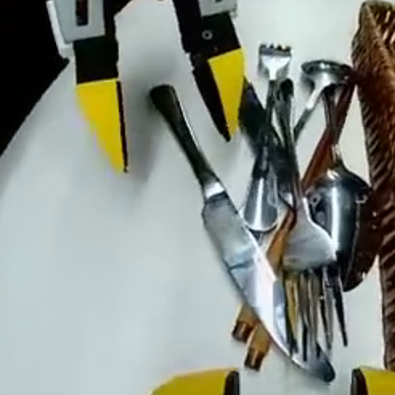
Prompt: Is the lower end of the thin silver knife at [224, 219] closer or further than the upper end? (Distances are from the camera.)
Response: Closer.

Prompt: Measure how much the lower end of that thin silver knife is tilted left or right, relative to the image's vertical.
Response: Right by 26°.

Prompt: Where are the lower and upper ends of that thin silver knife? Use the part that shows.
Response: [294, 351] and [162, 84]

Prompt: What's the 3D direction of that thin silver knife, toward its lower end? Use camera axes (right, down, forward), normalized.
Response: (0.35, 0.75, -0.56)

